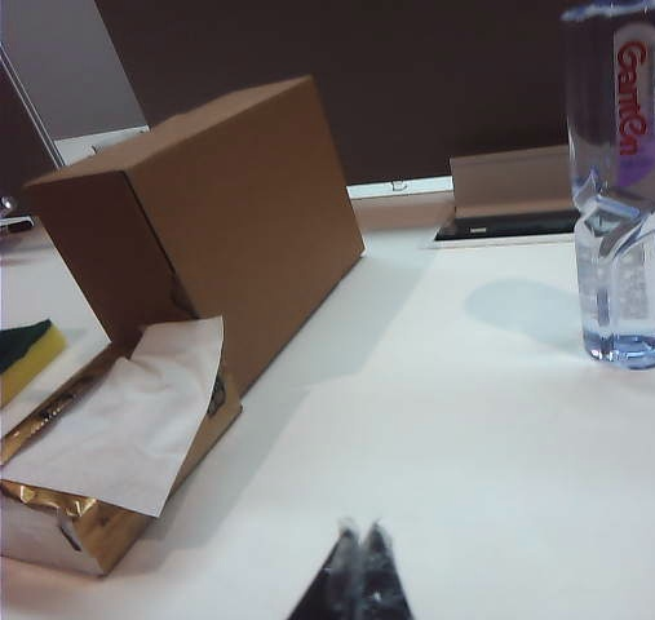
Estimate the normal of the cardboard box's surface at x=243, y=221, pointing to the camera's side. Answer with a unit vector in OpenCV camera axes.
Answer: x=0.85, y=0.00, z=-0.52
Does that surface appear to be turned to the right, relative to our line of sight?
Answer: yes
